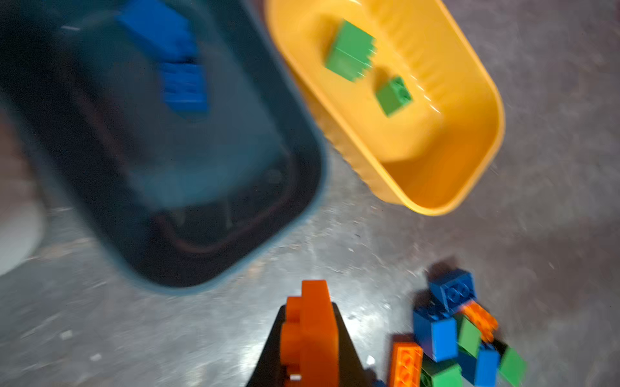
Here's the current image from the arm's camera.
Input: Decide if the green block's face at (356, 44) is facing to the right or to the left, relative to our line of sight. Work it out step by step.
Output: Normal (right, down, forward): [0.26, -0.02, -0.97]
Result: To the right
